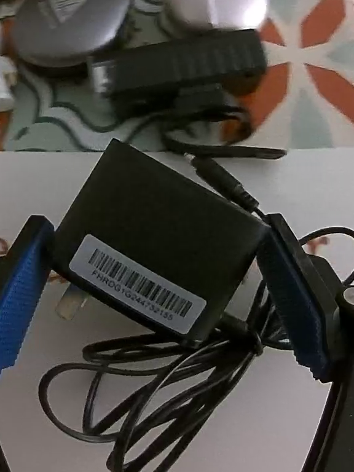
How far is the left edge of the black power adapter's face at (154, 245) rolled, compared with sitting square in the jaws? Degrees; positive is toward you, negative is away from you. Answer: -5
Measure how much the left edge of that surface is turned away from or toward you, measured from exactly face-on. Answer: Away by 4 degrees
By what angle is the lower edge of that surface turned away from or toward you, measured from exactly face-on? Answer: Away by 1 degree
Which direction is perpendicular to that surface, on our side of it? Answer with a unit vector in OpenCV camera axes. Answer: [-0.02, 0.00, -1.00]
